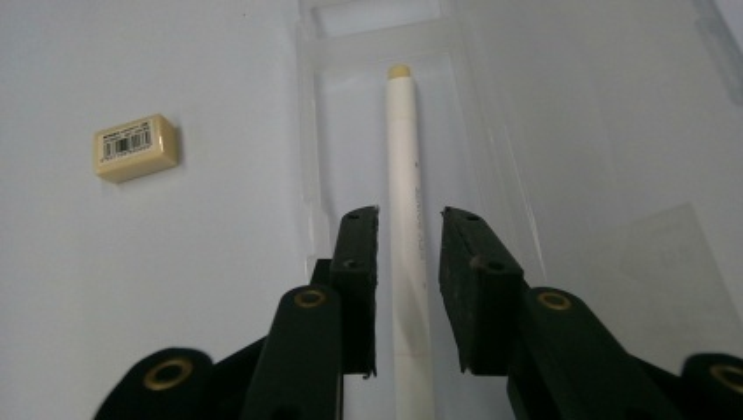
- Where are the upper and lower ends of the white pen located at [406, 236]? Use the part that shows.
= [398, 65] and [414, 419]
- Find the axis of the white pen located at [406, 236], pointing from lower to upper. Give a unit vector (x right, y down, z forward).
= x=-0.01, y=-0.94, z=0.34
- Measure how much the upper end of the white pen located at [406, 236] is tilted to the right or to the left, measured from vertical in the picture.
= 3 deg left
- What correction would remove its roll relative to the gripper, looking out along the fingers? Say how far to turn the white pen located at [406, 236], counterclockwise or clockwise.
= Turn it 1 deg CW
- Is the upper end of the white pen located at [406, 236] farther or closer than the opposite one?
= Farther
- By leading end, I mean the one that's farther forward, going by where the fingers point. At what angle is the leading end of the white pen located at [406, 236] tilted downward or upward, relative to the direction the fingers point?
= 52 deg up
